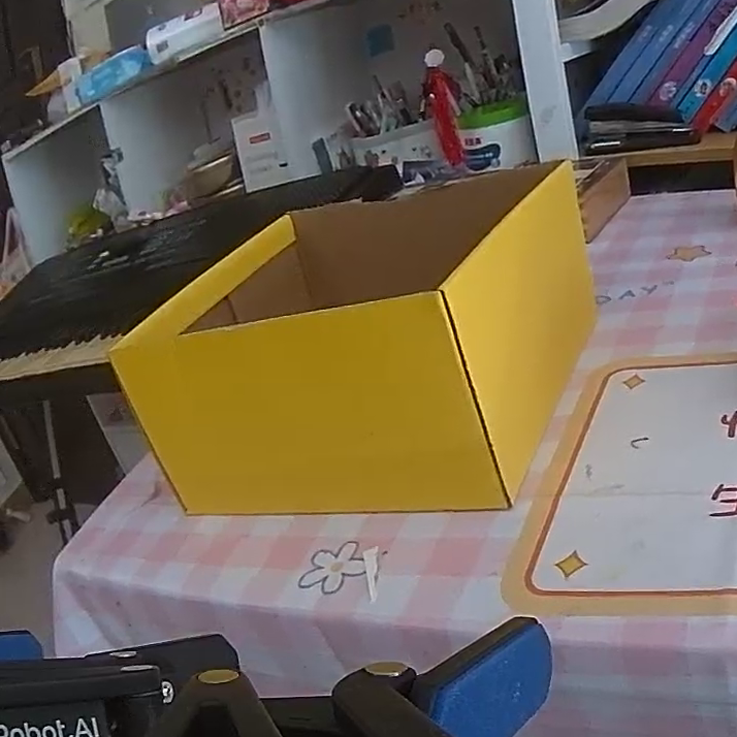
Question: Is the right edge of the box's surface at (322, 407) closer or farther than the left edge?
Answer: closer

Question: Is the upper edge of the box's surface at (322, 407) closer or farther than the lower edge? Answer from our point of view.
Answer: closer

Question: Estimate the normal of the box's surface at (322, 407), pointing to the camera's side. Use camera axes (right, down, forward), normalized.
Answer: [-0.43, 0.51, -0.74]

